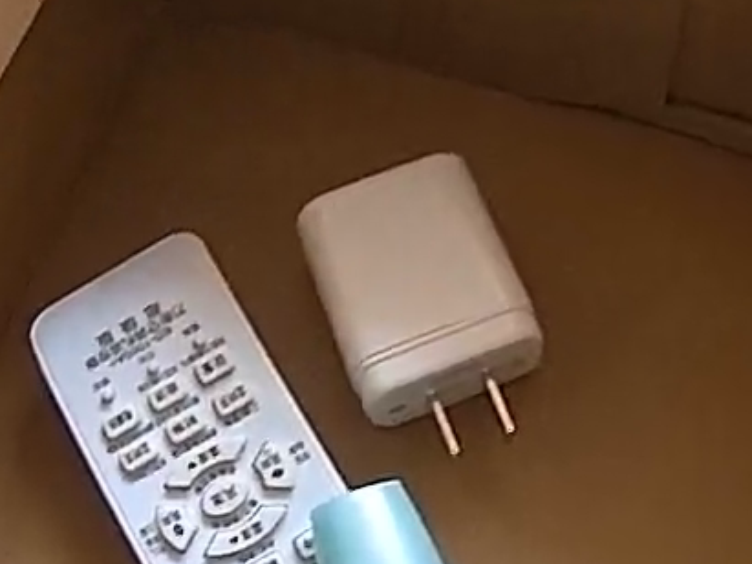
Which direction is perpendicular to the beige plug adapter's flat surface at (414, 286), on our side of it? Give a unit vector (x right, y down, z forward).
[-0.12, -0.38, -0.92]
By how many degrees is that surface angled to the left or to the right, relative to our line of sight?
To the left by 5°
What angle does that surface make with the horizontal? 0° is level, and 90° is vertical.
2°
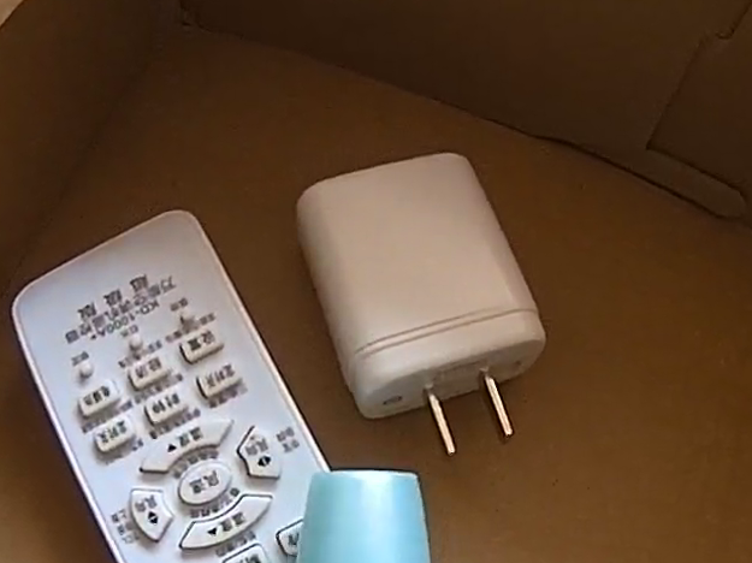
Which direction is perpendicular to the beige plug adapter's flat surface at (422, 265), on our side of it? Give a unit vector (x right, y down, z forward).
[0.04, -0.44, -0.90]
